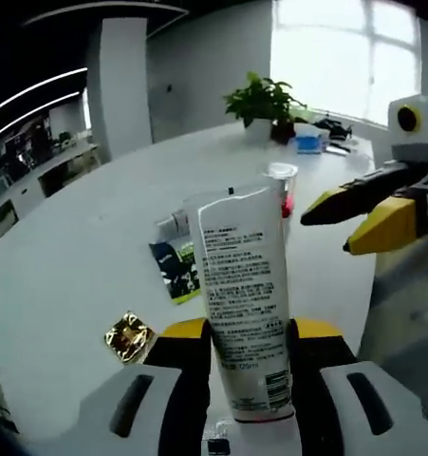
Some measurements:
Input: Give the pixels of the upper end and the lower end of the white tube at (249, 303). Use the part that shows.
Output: (237, 182) and (261, 421)
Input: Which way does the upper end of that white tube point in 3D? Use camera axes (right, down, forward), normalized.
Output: [-0.09, -0.99, 0.04]
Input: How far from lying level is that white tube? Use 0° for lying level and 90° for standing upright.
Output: 51 deg
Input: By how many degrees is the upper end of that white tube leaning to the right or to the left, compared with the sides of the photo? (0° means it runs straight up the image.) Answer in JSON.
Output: {"direction": "left", "degrees": 6}
